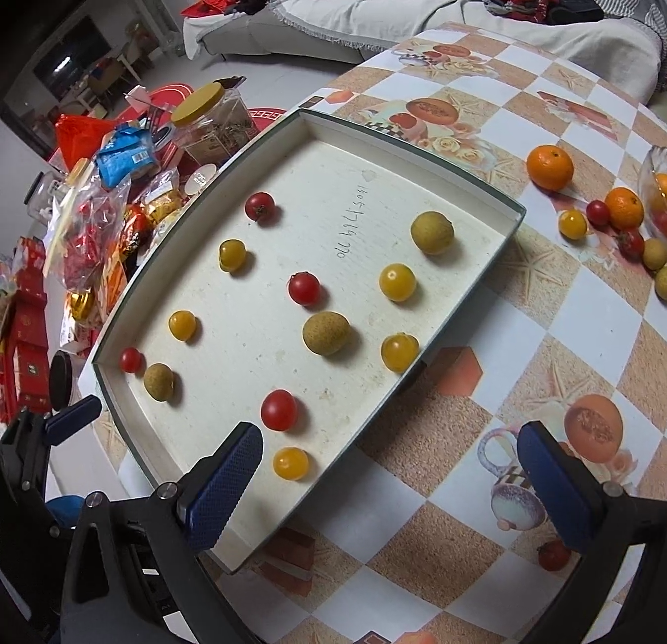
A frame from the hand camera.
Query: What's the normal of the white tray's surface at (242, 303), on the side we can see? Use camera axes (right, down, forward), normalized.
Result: [-0.26, -0.27, -0.93]
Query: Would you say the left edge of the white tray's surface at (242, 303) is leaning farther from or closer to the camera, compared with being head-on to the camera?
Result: farther
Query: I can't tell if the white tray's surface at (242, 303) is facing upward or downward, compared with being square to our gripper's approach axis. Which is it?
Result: up
